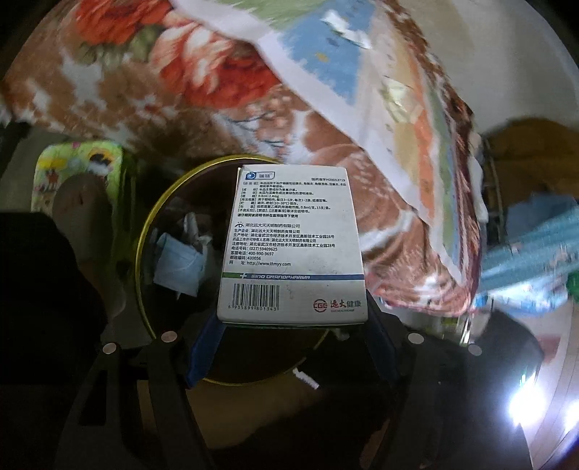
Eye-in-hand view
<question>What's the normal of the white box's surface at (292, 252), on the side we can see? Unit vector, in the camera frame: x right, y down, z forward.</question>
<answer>(0.02, -0.49, -0.87)</answer>
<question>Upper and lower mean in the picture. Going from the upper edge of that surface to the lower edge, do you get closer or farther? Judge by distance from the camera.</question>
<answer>closer</answer>
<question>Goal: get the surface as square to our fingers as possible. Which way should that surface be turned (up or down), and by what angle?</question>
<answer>turn it 44° down</answer>
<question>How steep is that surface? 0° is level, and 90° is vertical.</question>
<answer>43°</answer>
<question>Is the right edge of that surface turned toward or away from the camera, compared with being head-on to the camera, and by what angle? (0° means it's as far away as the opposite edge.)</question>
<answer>2° away</answer>
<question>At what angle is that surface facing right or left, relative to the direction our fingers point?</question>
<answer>1° right</answer>
